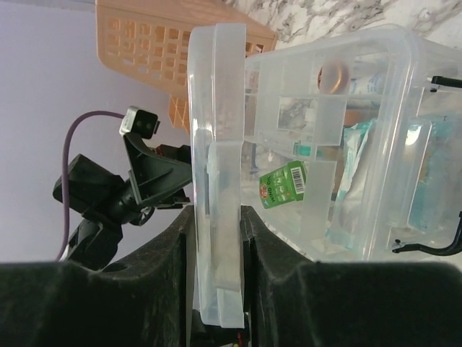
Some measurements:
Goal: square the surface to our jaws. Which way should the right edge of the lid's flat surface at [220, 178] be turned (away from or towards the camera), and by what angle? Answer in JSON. {"turn": "away", "degrees": 9}
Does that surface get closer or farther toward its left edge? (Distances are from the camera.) Farther
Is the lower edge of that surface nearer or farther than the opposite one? Farther
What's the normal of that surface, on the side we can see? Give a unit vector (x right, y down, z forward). [-0.14, 0.19, -0.97]
